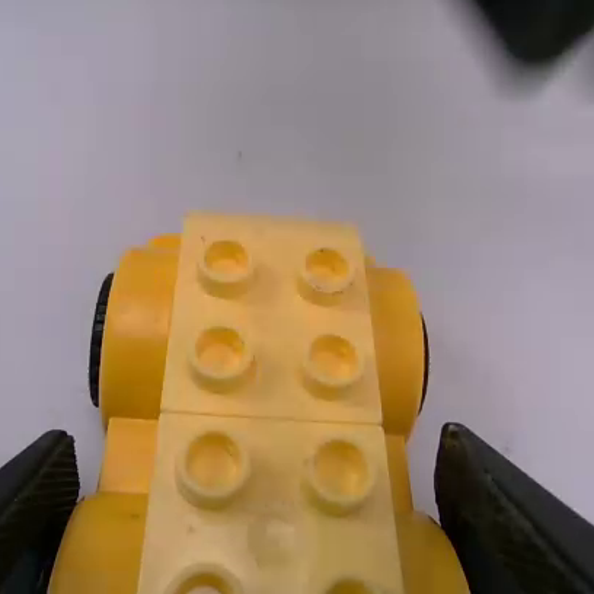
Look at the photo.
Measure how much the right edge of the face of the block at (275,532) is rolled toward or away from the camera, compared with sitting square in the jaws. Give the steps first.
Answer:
Normal (right, down, forward): [0.08, -0.66, -0.75]
Line between the fingertips: [1.00, -0.01, 0.07]
Result: 2° away from the camera.
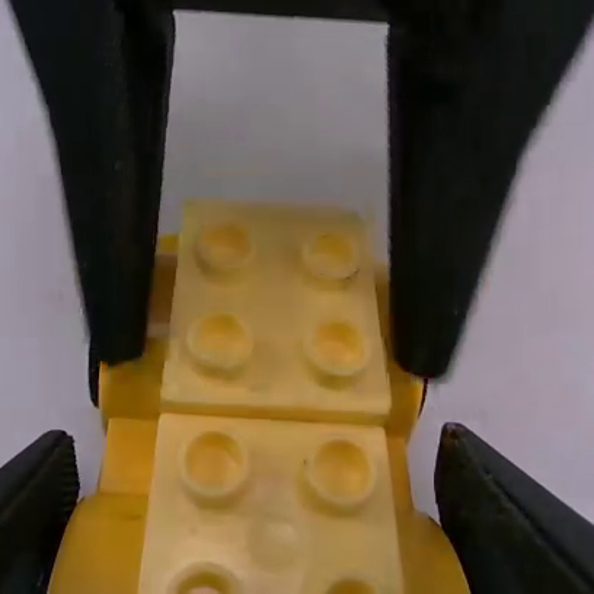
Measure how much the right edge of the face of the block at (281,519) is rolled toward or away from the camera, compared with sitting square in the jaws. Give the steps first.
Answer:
Normal (right, down, forward): [0.09, -0.51, -0.86]
Line between the fingertips: [1.00, -0.01, 0.07]
Result: 2° away from the camera.
